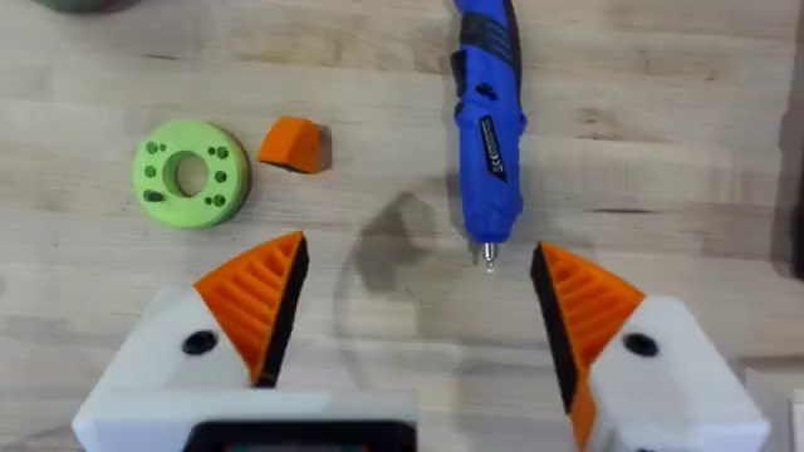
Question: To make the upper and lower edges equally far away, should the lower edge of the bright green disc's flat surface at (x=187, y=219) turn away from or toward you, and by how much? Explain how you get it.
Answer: Normal (right, down, forward): [-0.04, 0.03, -1.00]
Result: Turn it toward me by 1°.

